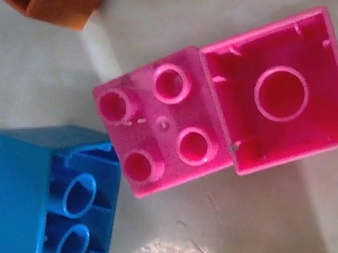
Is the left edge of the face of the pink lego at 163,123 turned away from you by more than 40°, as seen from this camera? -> no
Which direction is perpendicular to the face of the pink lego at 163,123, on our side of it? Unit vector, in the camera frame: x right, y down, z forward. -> (-0.46, 0.03, -0.89)
